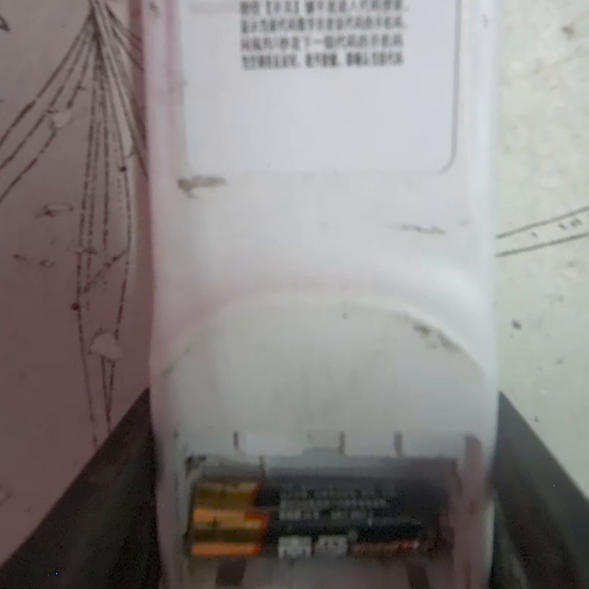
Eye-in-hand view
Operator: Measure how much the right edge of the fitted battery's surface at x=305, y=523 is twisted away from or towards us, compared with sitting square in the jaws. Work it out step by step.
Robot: Normal (right, down, forward): x=-0.06, y=0.31, z=-0.95
Line between the fingertips: x=1.00, y=0.00, z=-0.04
Result: towards by 1 degree
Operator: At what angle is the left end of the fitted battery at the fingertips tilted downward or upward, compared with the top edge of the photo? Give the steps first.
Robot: Ends: left x=189, y=523; right x=448, y=517
Result: down by 1 degree
